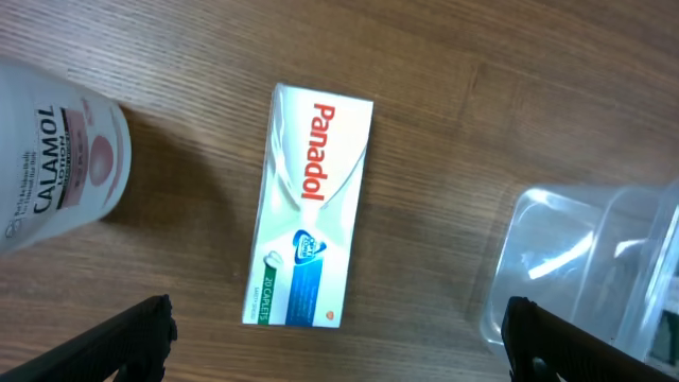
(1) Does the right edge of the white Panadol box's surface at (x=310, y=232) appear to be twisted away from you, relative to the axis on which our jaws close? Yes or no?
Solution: Yes.
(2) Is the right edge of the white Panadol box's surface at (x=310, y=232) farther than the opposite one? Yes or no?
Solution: Yes.
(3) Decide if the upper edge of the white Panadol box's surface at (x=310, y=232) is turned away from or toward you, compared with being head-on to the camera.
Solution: Toward.
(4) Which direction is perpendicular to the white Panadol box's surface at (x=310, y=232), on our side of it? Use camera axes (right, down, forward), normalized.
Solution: x=0.22, y=0.09, z=-0.97
